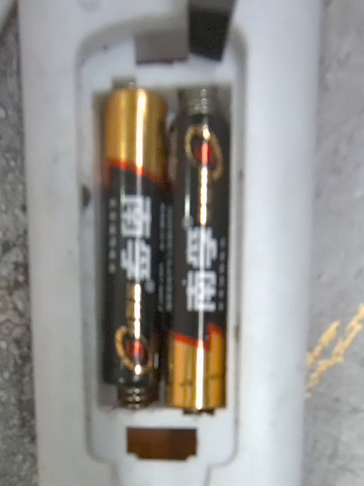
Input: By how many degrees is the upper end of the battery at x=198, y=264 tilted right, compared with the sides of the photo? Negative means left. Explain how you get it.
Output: Ends: upper x=202, y=88; lower x=196, y=411
Result: 1
